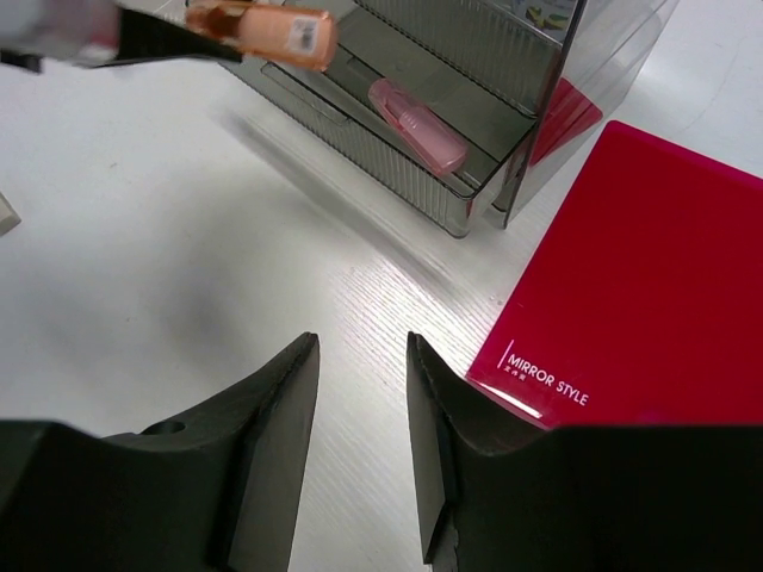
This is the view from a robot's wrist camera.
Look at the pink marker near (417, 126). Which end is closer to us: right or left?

Right

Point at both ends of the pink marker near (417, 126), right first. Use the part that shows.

(459, 167) and (373, 84)

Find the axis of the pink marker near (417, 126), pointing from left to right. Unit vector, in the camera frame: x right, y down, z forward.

[0.59, 0.72, -0.36]

